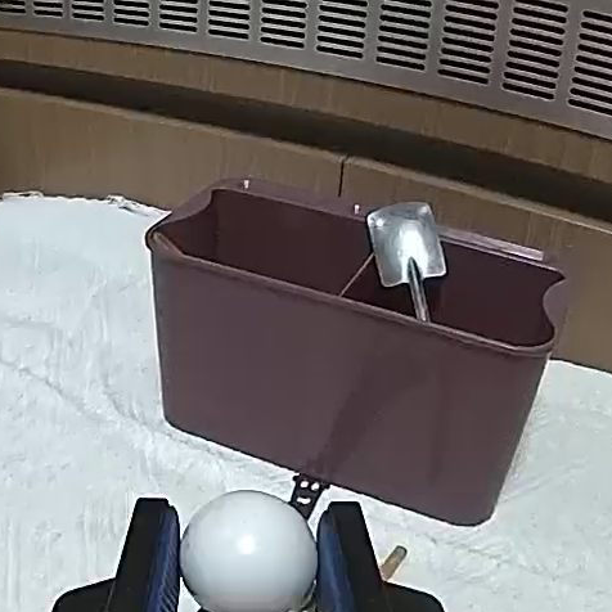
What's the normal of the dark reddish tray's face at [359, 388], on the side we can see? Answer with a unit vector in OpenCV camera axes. x=-0.38, y=0.48, z=-0.79
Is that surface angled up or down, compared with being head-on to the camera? Down.
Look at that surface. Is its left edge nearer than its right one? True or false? False.
